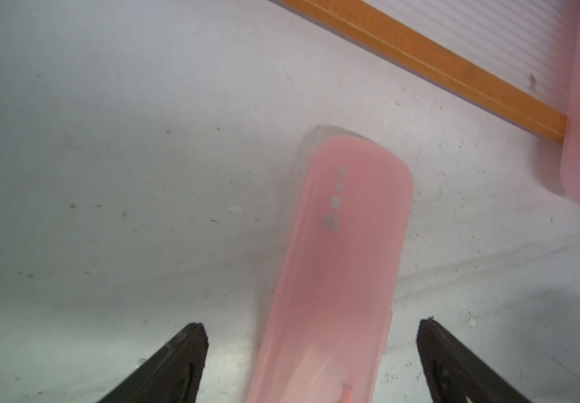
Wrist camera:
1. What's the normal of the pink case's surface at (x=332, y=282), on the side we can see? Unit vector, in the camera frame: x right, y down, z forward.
[0.20, -0.05, -0.98]
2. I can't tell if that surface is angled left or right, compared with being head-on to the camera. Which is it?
Right.
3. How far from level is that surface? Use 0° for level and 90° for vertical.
1°.
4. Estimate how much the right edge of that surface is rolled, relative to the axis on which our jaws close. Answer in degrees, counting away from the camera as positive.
15
